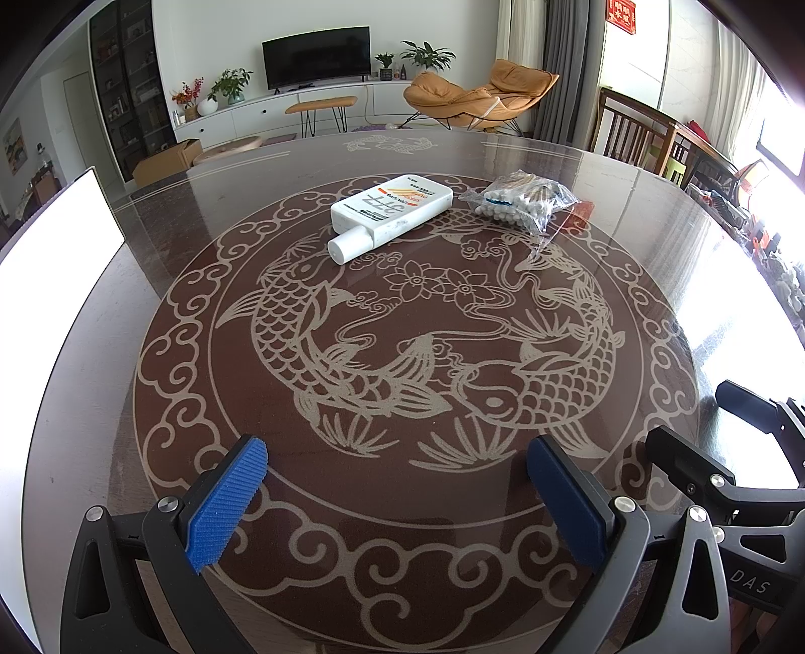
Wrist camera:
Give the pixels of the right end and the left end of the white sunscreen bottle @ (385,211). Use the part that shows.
(449,183) and (323,244)
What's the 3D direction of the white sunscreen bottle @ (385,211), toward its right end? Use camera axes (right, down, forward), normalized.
(0.69, -0.55, 0.47)
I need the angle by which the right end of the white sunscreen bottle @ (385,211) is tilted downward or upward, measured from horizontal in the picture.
26 degrees up.
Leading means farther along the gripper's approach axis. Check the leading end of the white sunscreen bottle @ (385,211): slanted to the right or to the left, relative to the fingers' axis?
Right.
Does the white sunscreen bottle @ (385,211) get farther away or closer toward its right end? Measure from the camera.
Farther away.
